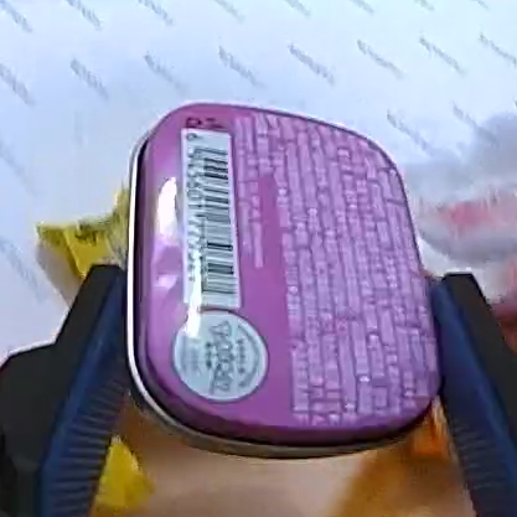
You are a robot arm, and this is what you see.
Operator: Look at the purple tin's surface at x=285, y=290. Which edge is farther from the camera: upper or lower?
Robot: Upper
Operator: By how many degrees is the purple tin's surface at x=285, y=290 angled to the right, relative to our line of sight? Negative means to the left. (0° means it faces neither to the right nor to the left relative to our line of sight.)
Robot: 19
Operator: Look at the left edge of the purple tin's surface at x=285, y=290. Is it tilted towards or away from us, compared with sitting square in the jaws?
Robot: Towards
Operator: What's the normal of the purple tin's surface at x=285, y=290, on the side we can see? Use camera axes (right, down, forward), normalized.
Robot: x=0.27, y=-0.47, z=-0.84
